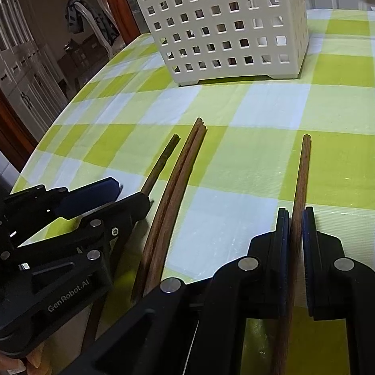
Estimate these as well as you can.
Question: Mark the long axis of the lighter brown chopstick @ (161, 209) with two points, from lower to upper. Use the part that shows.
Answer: (135, 304) and (200, 118)

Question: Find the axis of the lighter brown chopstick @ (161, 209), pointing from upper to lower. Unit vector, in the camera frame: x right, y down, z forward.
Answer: (-0.33, 0.86, -0.40)

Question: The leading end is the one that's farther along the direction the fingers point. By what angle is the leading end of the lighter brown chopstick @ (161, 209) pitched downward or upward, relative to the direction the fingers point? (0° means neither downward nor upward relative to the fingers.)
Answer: 38 deg up

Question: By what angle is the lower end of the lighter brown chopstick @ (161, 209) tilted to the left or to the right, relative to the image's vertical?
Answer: 19 deg left

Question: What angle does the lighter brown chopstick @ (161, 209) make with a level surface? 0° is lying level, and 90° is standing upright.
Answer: 1 deg

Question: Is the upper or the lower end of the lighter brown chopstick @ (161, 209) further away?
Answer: upper

